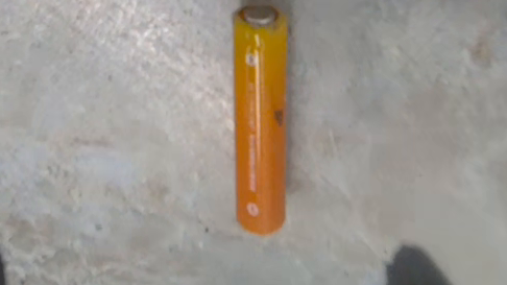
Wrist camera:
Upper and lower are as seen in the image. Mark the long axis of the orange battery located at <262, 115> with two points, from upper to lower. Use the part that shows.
<262, 6> and <261, 234>
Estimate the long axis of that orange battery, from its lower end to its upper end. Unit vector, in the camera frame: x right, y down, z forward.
x=0.01, y=-0.82, z=-0.57
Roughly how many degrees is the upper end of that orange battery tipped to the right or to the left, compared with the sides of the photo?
0 degrees
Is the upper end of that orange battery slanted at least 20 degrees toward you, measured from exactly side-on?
yes
